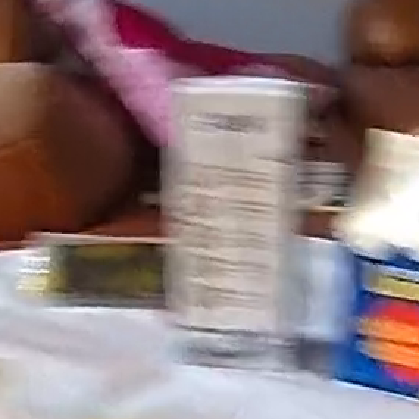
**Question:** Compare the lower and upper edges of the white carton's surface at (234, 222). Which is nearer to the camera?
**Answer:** Upper

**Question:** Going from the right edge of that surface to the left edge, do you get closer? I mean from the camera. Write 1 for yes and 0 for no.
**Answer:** 0

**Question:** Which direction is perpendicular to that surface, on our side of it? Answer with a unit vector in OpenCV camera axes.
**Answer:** x=-0.19, y=0.25, z=-0.95

